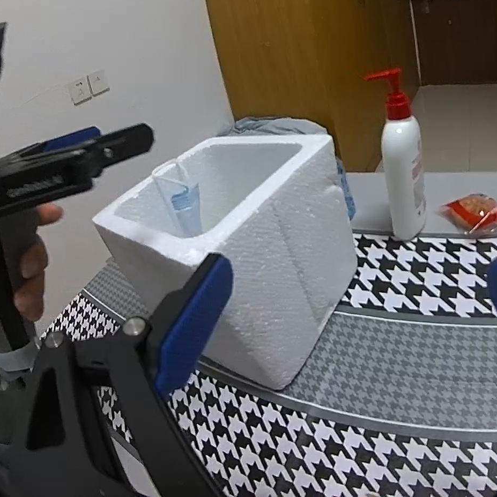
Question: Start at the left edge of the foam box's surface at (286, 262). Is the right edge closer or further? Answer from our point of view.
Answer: further

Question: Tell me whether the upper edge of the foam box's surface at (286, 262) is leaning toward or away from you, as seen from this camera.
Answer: toward

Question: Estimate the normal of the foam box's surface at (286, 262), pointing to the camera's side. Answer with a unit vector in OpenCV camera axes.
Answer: x=0.74, y=0.16, z=-0.65

